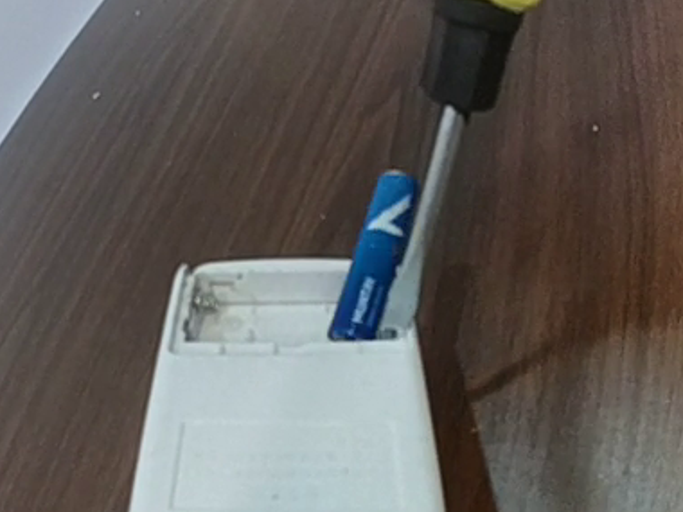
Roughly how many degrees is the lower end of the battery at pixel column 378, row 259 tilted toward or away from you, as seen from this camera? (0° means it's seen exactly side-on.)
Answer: toward me by 23 deg
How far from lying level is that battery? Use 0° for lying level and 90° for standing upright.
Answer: 2 deg
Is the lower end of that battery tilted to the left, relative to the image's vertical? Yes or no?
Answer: yes
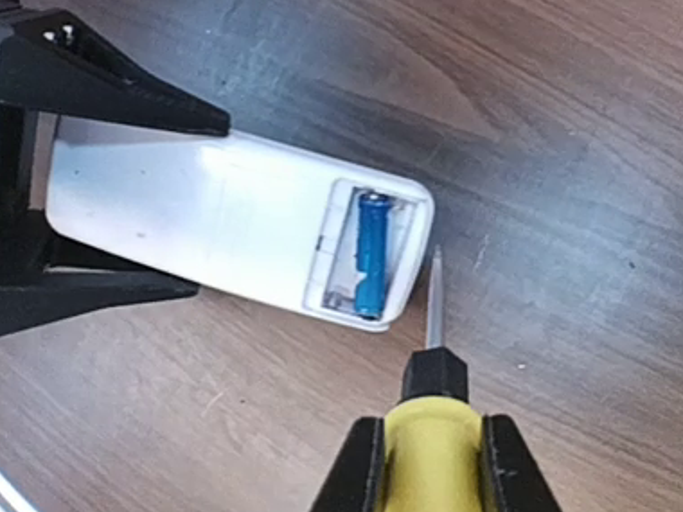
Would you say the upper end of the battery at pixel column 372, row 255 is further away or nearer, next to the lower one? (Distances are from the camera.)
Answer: nearer
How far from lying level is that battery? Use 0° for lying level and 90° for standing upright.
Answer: 24 deg
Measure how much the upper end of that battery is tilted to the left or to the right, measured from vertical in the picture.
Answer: to the right by 2 deg
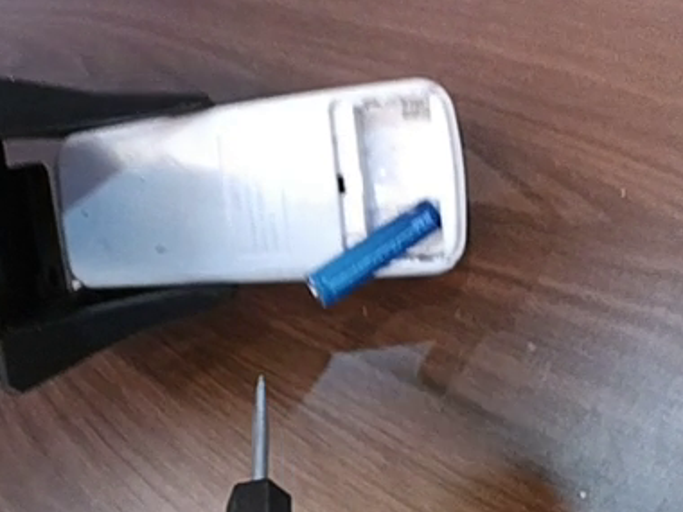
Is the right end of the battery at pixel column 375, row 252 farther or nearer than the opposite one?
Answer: farther
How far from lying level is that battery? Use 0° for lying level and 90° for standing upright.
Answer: 18 deg
